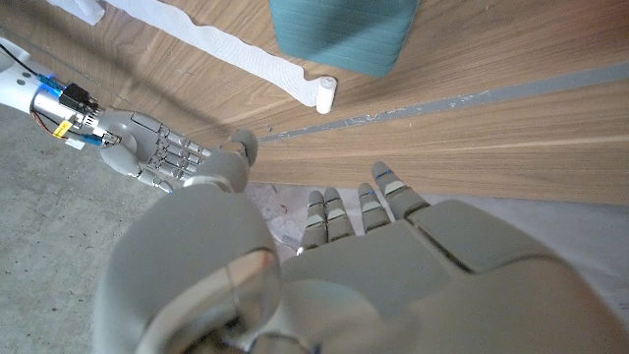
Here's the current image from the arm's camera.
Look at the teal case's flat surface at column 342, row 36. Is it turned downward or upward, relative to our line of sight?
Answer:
downward
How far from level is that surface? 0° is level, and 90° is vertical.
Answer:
2 degrees
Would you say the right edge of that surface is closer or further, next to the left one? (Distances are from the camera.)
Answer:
closer
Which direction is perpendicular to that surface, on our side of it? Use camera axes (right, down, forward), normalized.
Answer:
x=-0.34, y=0.88, z=-0.34
